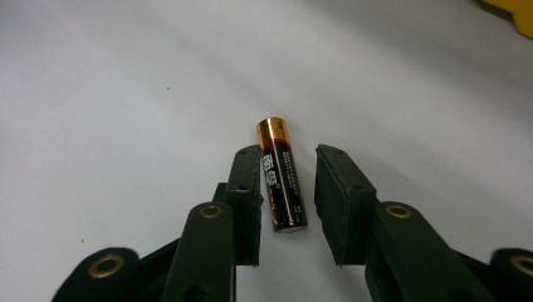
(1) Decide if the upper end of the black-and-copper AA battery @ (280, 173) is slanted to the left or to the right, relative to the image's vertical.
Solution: Left
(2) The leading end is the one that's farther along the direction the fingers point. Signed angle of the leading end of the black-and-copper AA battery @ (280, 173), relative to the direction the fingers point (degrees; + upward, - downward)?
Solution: 50
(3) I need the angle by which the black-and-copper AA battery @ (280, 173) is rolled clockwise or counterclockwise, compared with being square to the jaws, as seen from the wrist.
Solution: CCW by 11°
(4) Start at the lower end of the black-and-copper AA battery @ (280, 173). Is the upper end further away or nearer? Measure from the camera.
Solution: Further away
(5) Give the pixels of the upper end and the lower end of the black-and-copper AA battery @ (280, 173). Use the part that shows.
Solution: (270, 117) and (290, 231)
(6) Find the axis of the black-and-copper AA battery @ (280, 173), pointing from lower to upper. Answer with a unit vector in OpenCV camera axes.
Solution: [-0.15, -0.92, 0.37]
